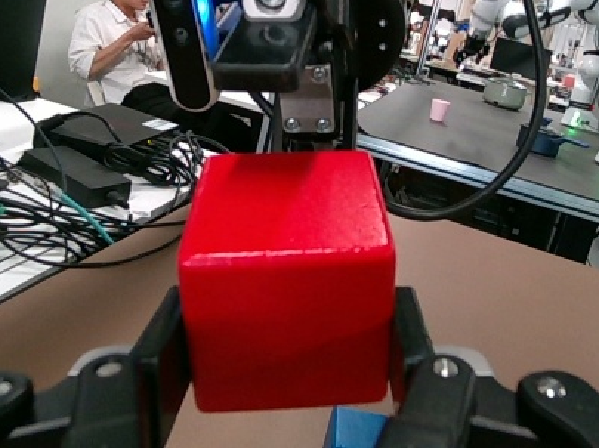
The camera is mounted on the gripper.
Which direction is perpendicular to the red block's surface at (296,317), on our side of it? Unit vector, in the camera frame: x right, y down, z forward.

[0.00, 0.56, -0.83]

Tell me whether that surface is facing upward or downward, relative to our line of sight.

down

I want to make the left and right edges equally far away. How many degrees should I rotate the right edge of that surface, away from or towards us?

0°

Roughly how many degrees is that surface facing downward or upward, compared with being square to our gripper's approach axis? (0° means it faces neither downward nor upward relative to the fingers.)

17° down

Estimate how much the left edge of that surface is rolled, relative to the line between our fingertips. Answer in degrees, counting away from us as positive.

-2

